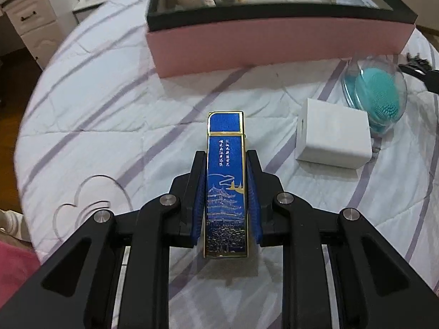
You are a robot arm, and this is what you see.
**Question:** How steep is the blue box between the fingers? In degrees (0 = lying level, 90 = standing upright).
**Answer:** 4 degrees

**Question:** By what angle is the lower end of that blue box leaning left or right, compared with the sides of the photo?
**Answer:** Right by 2 degrees

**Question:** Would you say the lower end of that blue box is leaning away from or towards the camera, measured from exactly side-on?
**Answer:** Towards

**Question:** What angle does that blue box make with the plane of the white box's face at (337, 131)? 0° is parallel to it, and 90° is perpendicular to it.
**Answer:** 4 degrees

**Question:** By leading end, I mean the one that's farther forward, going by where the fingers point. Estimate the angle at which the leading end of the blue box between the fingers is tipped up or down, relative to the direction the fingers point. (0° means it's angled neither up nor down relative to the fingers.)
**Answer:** Up by 42 degrees

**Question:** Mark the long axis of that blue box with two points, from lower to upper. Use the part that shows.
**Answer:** (228, 258) and (223, 111)

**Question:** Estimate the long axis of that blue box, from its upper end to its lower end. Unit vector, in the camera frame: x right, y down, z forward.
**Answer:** x=0.02, y=0.96, z=-0.27

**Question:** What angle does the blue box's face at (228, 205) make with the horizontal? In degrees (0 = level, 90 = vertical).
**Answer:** 5 degrees

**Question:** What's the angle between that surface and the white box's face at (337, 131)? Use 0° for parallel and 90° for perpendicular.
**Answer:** 5 degrees

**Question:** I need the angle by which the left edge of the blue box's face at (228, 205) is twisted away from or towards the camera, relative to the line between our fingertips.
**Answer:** Away by 1 degree

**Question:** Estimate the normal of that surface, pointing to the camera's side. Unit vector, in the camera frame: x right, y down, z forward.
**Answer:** x=-0.03, y=-0.26, z=-0.97

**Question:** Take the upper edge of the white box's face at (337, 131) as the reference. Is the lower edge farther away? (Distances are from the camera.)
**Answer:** No

